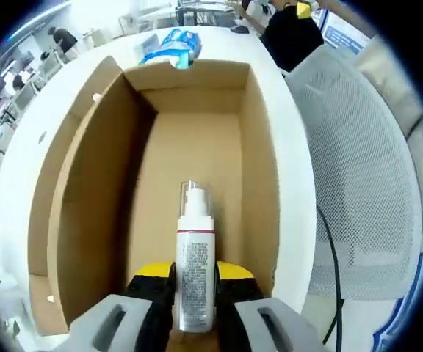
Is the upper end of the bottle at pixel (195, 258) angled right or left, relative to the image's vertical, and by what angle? Right by 1 deg.
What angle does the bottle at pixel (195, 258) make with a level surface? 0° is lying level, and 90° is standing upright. 12 deg.
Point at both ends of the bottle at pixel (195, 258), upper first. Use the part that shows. (196, 181) and (194, 332)
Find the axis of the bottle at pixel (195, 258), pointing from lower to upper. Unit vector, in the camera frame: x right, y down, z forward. x=-0.04, y=-0.83, z=0.55
